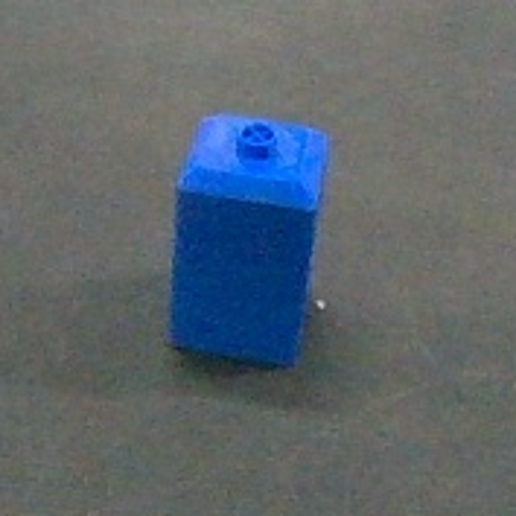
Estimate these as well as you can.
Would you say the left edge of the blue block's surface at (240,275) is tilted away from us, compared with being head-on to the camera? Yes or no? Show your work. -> Normal (right, down, forward): x=-0.15, y=0.60, z=-0.79
Result: Yes
